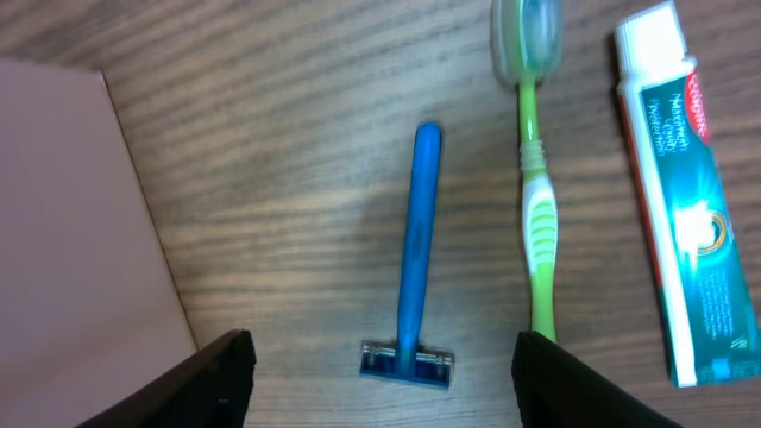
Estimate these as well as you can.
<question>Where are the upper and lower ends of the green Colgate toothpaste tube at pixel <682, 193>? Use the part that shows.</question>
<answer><646, 9> and <722, 391></answer>
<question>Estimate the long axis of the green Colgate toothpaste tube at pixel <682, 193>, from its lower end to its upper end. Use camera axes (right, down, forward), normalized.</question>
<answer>(-0.35, -0.91, -0.22)</answer>
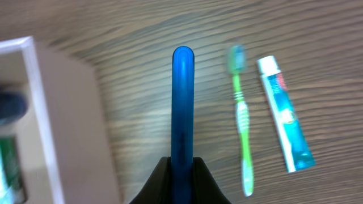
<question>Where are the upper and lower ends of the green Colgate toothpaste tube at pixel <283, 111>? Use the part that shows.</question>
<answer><265, 57> and <303, 171></answer>
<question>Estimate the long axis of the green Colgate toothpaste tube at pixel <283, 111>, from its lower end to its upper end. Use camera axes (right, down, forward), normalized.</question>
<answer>(-0.33, -0.94, -0.04)</answer>
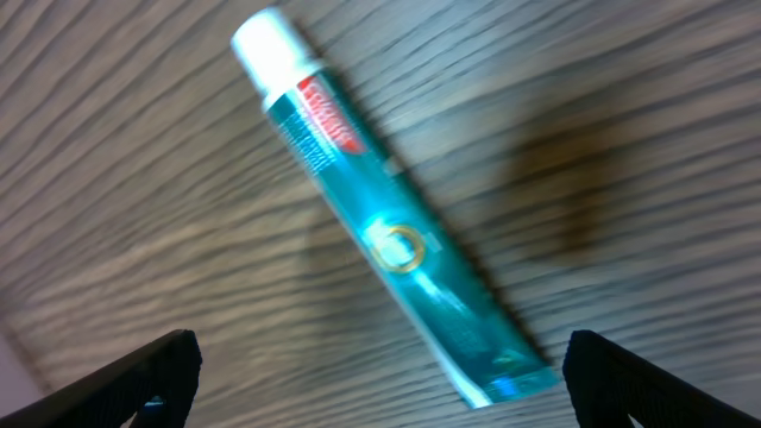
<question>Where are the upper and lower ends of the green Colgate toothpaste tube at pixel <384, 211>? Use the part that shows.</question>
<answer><249, 18> and <520, 407></answer>
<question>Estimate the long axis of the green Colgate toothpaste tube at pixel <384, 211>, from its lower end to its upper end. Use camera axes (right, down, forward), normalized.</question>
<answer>(-0.57, -0.81, -0.16)</answer>
